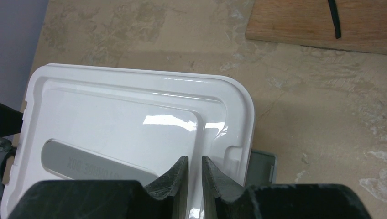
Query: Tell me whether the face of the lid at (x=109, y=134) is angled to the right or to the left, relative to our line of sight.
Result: left
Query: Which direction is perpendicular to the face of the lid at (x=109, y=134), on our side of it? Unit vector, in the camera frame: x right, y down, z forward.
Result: x=-0.39, y=-0.16, z=-0.91
